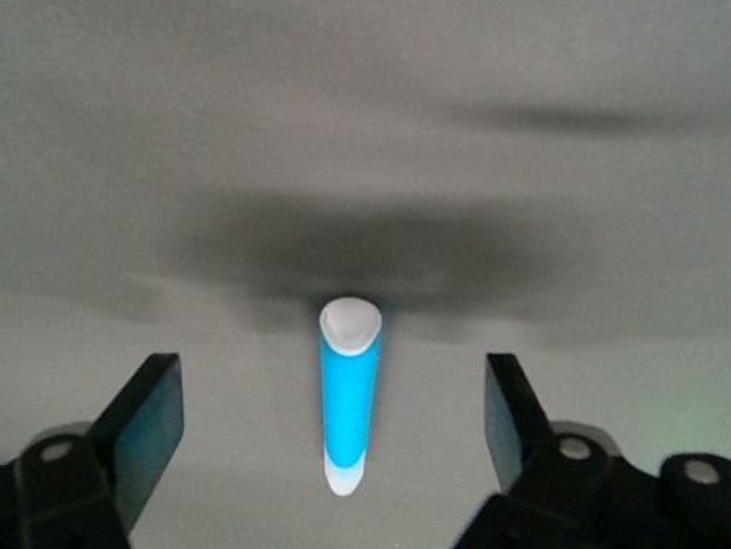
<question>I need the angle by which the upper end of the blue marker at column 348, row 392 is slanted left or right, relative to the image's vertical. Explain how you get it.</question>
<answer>Ends: upper column 353, row 297; lower column 344, row 496
Result: 3 deg right</answer>
